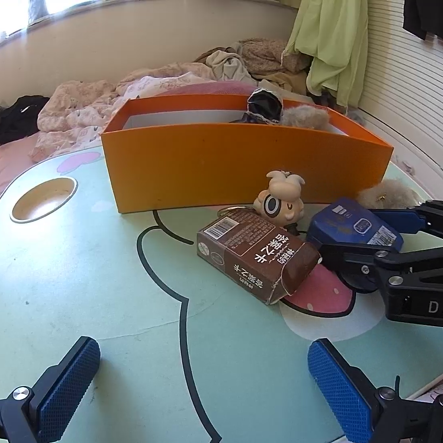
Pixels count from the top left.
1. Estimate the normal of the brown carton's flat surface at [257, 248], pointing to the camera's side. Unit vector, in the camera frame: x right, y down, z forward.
(0.05, -0.79, -0.62)
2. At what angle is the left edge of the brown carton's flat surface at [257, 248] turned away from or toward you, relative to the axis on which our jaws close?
1° away from me
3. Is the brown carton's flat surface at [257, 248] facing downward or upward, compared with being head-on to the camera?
upward
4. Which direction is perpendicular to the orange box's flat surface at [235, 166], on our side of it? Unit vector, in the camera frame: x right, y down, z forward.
(0.17, 0.64, -0.75)
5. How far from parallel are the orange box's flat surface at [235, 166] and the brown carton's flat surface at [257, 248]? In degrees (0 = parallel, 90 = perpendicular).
88°
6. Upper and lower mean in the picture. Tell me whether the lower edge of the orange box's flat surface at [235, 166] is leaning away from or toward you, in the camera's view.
away from me
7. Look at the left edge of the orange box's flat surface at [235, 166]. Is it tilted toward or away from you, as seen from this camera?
toward me
